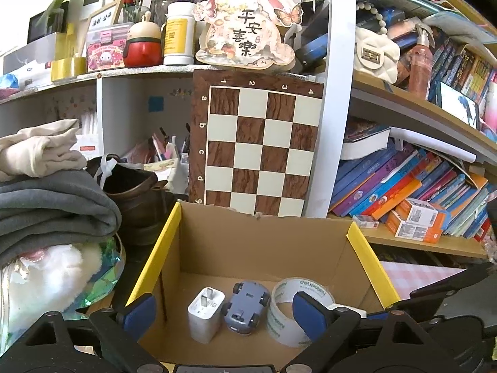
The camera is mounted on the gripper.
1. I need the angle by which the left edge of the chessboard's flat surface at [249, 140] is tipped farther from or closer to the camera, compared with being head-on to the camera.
2 deg closer.
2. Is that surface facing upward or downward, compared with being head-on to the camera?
Down.
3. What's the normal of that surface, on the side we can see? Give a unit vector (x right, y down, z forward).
[0.02, 0.35, -0.94]
